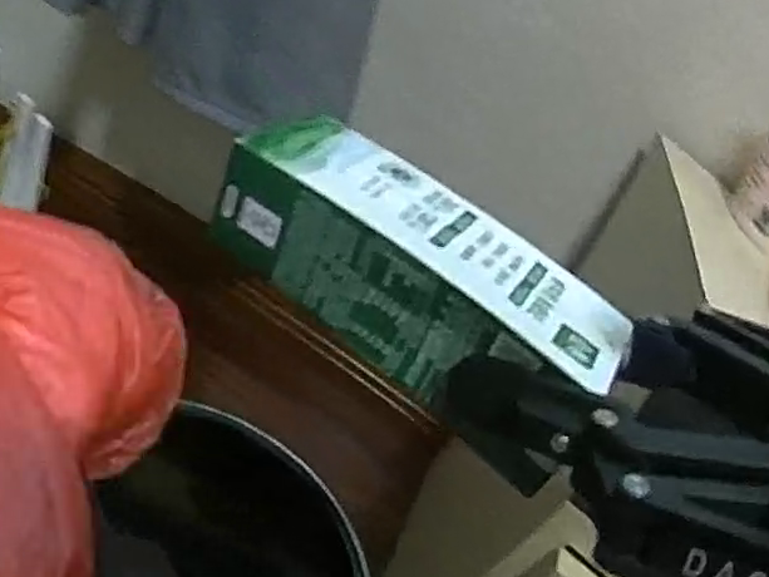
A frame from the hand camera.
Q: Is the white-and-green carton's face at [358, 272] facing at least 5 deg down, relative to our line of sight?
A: yes
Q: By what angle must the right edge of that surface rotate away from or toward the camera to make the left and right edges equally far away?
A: turn it 28 deg away from the camera
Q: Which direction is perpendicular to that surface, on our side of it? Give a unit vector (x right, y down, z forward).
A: x=-0.42, y=0.34, z=-0.84
